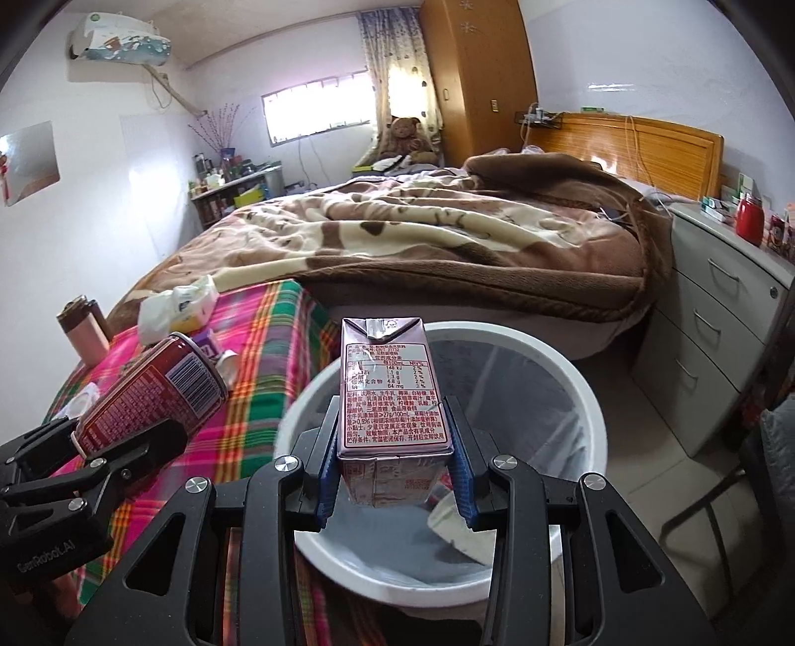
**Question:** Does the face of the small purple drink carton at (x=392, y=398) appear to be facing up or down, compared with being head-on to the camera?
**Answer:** Up

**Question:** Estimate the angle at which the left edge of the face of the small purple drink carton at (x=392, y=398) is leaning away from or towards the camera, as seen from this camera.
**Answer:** Towards by 2°

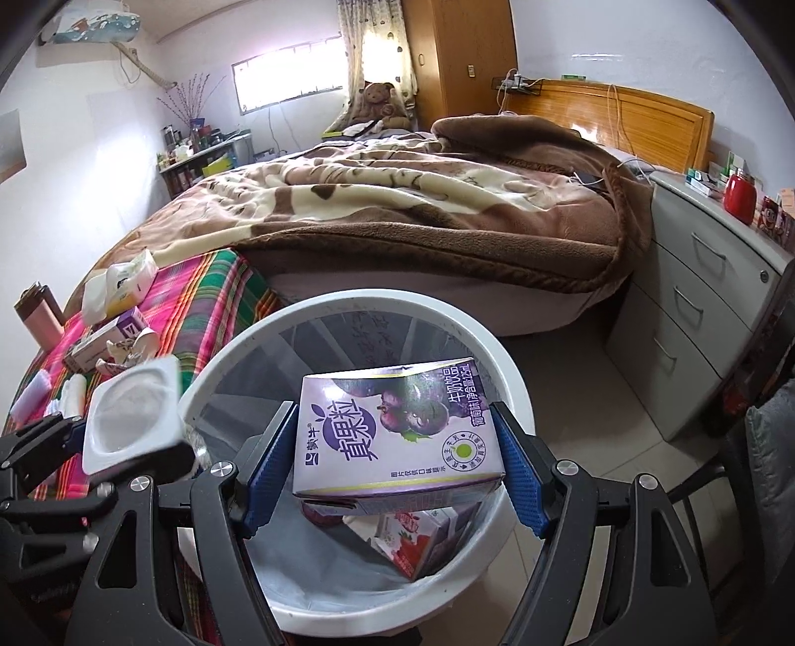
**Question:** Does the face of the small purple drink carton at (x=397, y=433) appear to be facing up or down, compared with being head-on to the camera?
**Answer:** Up

